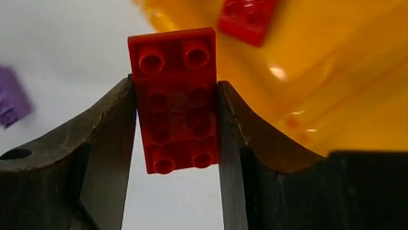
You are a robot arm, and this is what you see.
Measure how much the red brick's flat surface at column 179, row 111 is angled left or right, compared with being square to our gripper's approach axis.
Right by 6 degrees.
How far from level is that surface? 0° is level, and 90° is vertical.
31 degrees.
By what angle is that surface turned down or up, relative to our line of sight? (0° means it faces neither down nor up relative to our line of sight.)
Down by 32 degrees.
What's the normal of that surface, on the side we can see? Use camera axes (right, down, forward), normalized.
(0.11, 0.53, -0.84)
